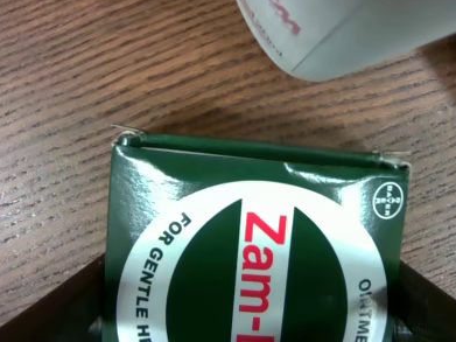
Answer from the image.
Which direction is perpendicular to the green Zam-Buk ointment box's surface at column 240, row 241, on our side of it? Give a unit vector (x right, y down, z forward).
(-0.04, 0.14, -0.99)
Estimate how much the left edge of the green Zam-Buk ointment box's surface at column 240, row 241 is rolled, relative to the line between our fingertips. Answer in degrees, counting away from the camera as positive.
-2
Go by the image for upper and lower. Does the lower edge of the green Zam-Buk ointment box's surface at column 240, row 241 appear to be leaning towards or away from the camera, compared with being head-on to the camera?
Away from the camera
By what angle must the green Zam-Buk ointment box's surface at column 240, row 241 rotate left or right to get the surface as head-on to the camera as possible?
0°
